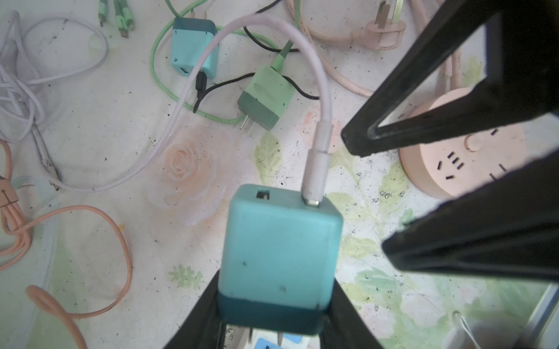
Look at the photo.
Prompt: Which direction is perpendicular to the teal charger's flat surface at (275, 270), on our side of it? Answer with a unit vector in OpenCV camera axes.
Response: [0.03, 0.16, -0.99]

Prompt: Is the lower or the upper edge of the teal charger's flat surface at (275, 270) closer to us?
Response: Upper

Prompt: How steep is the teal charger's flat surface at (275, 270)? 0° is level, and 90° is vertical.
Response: 11°

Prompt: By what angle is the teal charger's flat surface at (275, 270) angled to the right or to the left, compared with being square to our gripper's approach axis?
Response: Left by 1°

